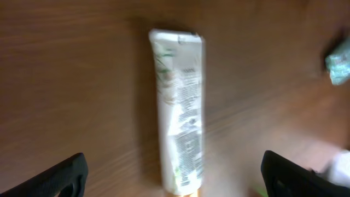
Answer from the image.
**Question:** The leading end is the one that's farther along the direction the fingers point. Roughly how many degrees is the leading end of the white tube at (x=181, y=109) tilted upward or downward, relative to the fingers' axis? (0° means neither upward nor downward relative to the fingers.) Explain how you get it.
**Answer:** Ends: upper (x=179, y=28); lower (x=183, y=194)
Axis, lower to upper (right, down, forward): [-0.03, -0.99, -0.13]
Fingers: [0.01, -0.44, 0.90]
Result: 72 deg up

